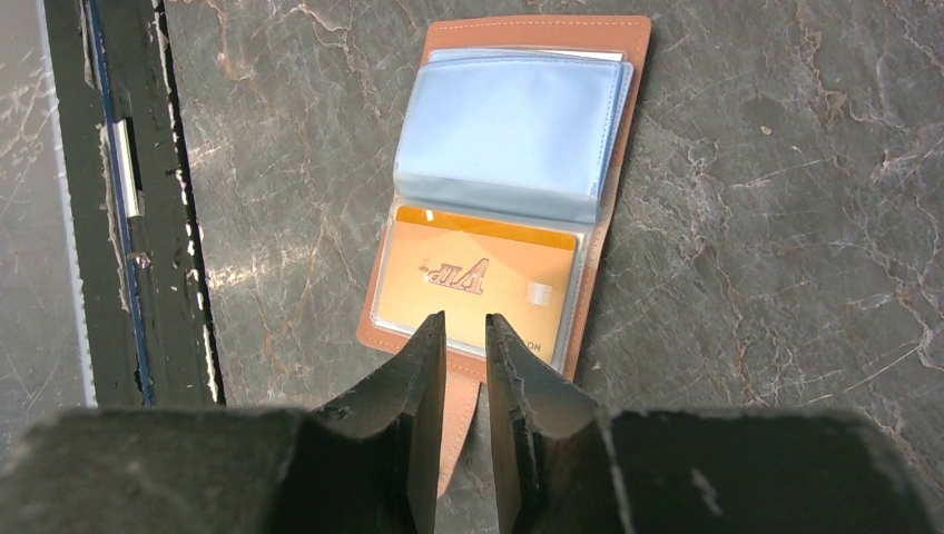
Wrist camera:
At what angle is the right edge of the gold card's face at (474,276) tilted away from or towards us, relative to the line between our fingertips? Towards by 25 degrees.
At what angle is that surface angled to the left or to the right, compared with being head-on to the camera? Left by 24 degrees.
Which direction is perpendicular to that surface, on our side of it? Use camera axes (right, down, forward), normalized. (-0.41, -0.03, -0.91)
